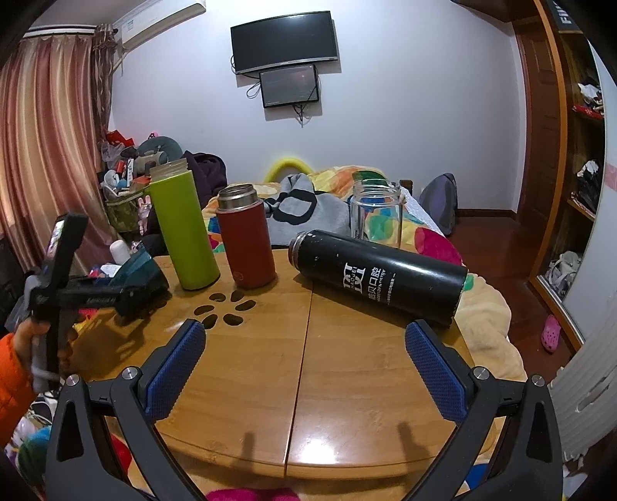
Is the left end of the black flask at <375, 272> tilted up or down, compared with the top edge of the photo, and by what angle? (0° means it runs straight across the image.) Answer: up by 18 deg
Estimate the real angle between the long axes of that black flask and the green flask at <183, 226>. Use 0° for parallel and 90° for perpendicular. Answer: 89 deg
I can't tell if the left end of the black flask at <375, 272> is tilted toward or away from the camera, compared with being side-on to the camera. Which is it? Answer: away
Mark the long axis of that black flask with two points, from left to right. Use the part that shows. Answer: <288, 245> and <460, 300>
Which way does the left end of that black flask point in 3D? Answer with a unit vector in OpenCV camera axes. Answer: [-0.76, -0.24, 0.60]
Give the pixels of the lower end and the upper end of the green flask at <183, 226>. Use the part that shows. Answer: <204, 288> and <167, 163>
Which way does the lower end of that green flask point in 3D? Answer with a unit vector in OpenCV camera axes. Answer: [0.10, 0.89, 0.45]
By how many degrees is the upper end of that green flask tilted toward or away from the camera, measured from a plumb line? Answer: away by 1 deg
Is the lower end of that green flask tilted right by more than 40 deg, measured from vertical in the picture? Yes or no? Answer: no
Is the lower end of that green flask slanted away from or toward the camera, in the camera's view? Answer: away
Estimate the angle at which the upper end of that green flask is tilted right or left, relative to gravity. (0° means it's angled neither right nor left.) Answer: left by 1 deg
